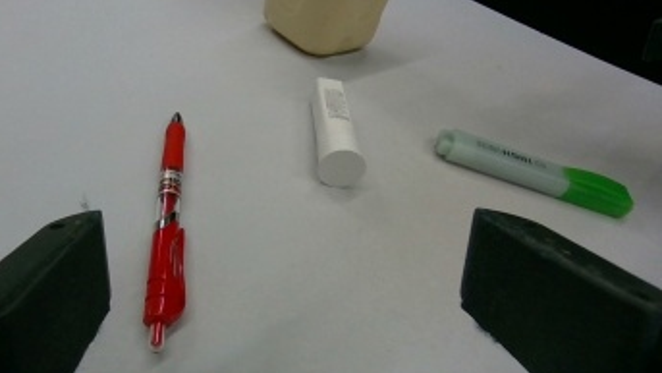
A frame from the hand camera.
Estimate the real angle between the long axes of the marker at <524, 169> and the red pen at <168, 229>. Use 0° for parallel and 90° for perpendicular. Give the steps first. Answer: Ends: right <633, 206>; left <436, 139>
Axis, left to right (right, down, forward): [0.94, 0.34, 0.05]
Other ends: upper <174, 112>; lower <161, 350>
Other axis, lower to upper: [-0.22, -0.71, 0.67]
Result: 66°
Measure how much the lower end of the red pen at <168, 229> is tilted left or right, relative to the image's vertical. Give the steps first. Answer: Ends: lower <161, 350>; upper <174, 112>
Result: left by 3°
